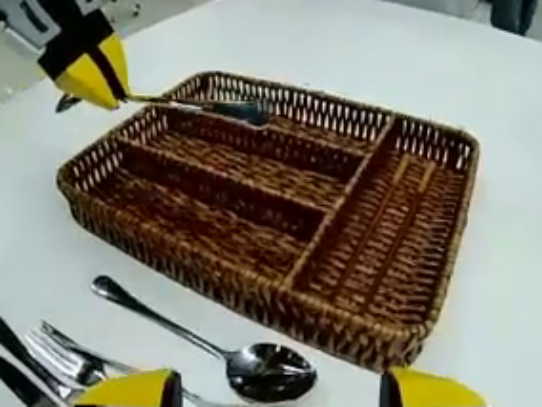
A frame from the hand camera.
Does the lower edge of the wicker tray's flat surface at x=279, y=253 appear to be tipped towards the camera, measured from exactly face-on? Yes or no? yes
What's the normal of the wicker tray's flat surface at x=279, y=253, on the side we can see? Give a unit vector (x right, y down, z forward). [-0.04, -0.72, -0.69]
